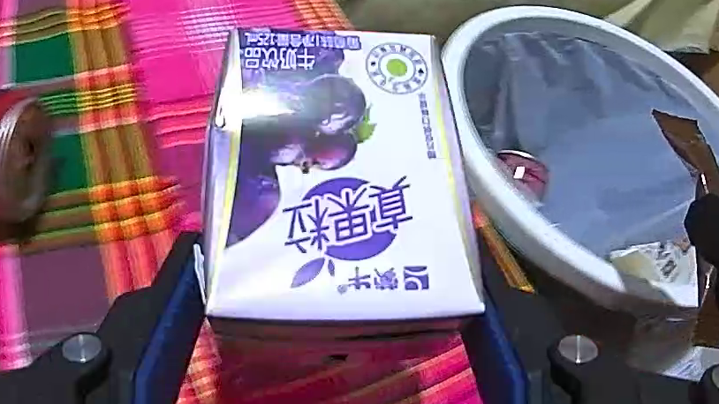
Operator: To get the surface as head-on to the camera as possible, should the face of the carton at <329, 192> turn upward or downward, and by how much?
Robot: Turn it down by 29°
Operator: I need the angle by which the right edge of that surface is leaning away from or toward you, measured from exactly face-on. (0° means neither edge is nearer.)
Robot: Away by 6°
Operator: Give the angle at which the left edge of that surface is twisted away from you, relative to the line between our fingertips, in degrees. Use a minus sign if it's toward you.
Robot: -4
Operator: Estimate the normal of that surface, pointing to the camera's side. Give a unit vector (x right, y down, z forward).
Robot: [0.13, -0.47, -0.87]
